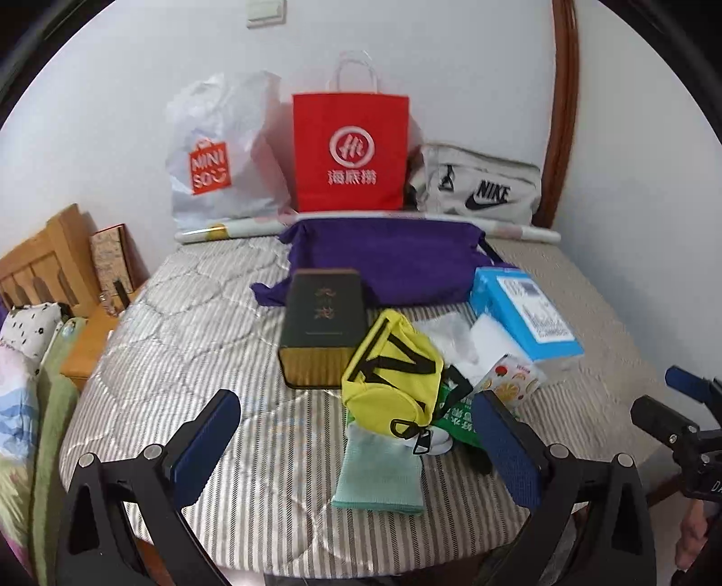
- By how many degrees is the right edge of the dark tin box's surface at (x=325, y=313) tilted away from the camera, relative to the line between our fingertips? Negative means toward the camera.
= 1
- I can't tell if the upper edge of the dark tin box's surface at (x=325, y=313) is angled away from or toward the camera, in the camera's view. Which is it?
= Away from the camera
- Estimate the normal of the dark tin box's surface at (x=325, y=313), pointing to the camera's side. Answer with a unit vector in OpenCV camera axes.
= x=0.04, y=-0.79, z=-0.61
